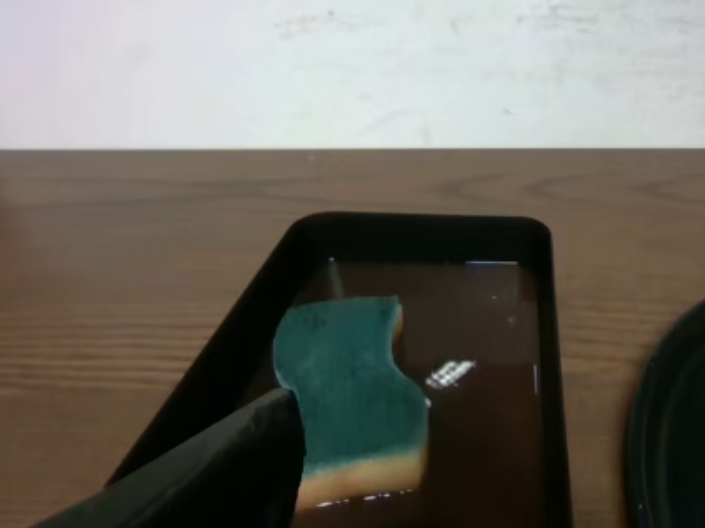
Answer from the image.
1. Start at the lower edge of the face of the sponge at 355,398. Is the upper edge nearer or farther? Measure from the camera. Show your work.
Normal (right, down, forward): x=-0.12, y=-0.80, z=-0.58
Result: Farther
